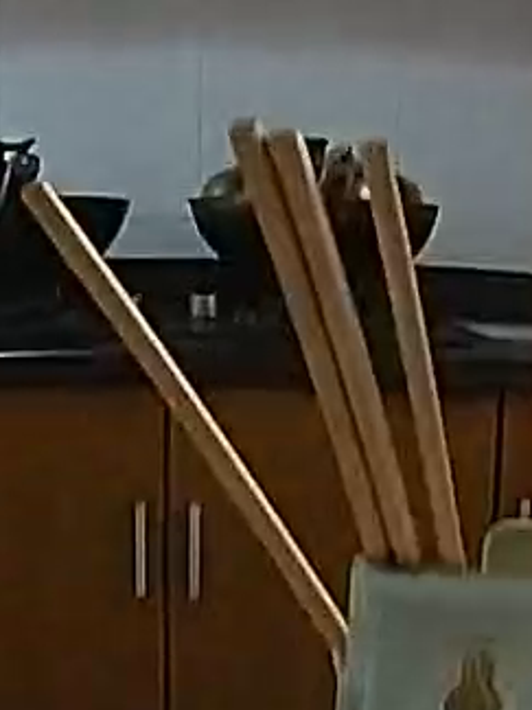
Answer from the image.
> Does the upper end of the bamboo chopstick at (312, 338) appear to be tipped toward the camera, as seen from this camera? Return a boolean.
true
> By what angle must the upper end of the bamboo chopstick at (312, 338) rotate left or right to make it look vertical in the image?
turn it 17 degrees right
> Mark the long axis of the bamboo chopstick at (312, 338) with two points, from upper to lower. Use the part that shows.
(240, 120) and (377, 560)
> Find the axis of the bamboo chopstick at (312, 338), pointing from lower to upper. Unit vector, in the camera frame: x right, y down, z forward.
(-0.27, -0.85, -0.46)
